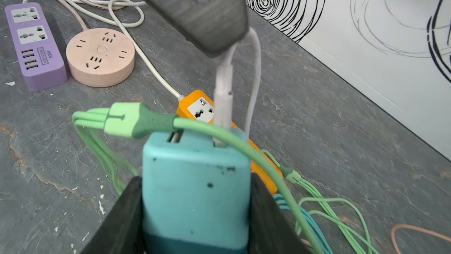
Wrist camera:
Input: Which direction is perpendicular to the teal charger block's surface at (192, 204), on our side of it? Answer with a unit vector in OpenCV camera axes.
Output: x=0.03, y=0.29, z=-0.96
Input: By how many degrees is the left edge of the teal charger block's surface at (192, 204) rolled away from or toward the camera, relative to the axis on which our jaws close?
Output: 8 deg away from the camera.
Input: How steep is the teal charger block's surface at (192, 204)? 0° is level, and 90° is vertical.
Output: 51 deg.
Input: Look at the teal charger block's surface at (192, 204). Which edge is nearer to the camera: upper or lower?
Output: The upper edge.
